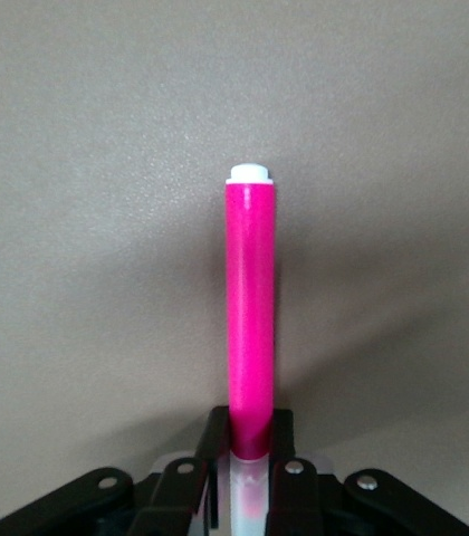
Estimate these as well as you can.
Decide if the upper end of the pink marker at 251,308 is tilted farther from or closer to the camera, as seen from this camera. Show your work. Ends: upper 251,164; lower 251,459
Axis, lower to upper (right, down, forward): [-0.01, -0.98, -0.20]
Result: closer
